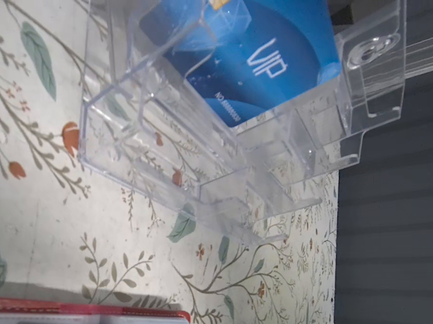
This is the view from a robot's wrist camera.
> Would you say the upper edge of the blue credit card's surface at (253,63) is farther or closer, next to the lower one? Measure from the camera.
Closer.
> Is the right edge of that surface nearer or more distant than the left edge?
More distant.
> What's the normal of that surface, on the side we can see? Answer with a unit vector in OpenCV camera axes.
(0.15, 0.87, -0.46)
